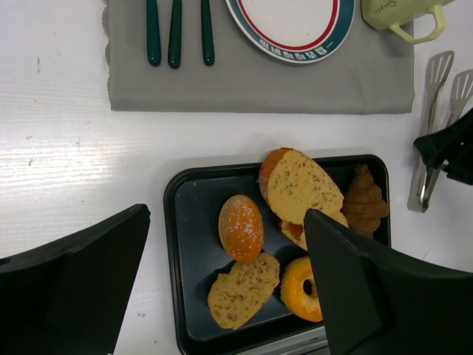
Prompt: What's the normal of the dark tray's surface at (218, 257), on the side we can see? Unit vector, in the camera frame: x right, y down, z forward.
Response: x=0.33, y=0.03, z=-0.94

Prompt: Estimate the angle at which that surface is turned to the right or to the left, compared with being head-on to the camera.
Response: Right by 17 degrees.

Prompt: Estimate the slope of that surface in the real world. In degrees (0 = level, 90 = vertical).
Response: 2 degrees.

